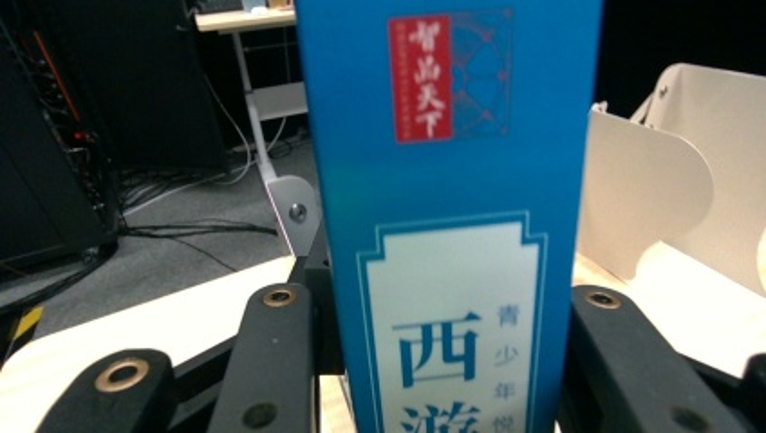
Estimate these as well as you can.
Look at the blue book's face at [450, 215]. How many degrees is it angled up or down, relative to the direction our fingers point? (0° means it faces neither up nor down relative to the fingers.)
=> 4 degrees down
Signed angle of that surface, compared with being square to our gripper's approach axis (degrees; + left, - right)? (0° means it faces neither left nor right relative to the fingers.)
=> -3
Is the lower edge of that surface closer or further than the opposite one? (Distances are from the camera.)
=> further
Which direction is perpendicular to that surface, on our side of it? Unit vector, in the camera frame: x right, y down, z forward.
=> x=0.04, y=0.38, z=-0.92
